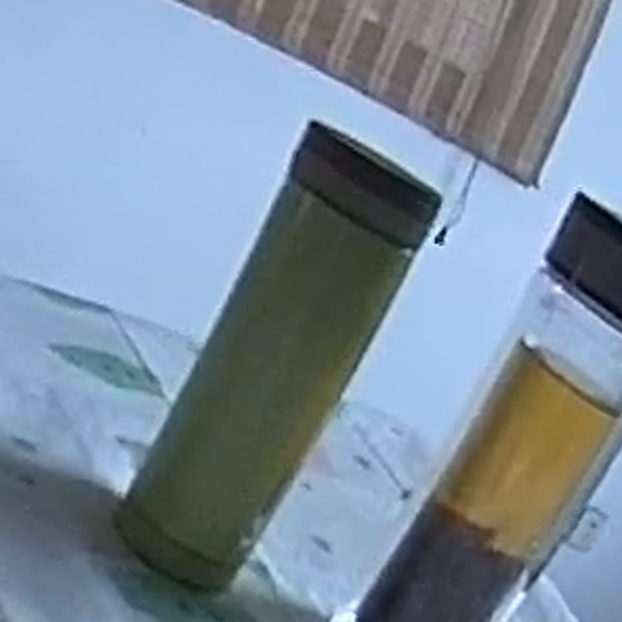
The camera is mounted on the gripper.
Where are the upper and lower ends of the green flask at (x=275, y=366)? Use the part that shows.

(x=376, y=153) and (x=160, y=575)

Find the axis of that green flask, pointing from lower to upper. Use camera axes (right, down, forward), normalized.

x=0.47, y=-0.86, z=-0.18

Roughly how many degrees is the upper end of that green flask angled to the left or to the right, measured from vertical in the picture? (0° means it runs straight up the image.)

27° right.

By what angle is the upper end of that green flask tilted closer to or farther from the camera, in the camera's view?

14° closer.

